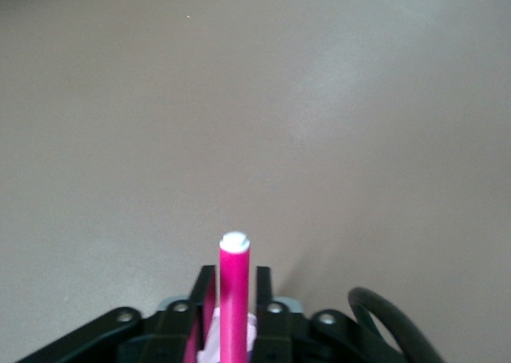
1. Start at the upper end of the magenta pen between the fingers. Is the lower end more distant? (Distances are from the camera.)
yes
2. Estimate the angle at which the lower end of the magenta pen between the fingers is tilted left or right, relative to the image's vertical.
2° left
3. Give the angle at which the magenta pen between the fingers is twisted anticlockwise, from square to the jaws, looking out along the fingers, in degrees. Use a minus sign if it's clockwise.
-4
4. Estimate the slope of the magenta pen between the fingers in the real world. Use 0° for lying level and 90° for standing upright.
39°
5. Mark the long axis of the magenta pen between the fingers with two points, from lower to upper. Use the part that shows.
(231, 362) and (236, 231)
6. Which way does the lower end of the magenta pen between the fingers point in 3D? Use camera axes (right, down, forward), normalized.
[-0.05, 0.96, 0.28]
